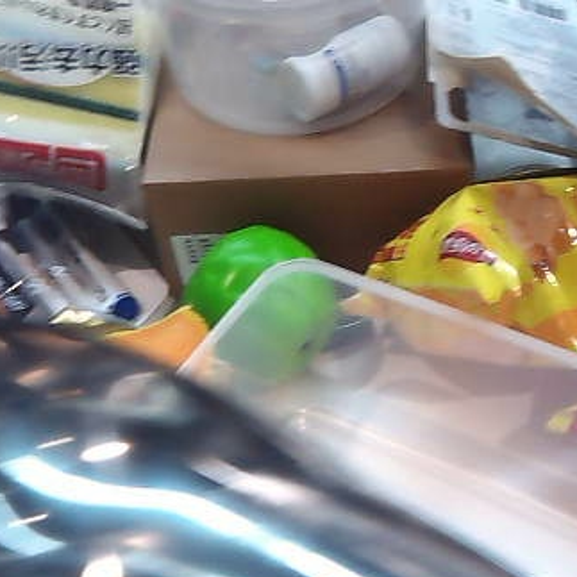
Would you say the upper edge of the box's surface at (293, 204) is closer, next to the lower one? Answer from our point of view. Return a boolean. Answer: True
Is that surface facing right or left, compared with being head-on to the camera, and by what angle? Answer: Left by 2°.
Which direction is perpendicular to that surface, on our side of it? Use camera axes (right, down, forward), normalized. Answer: [-0.04, 0.70, -0.71]
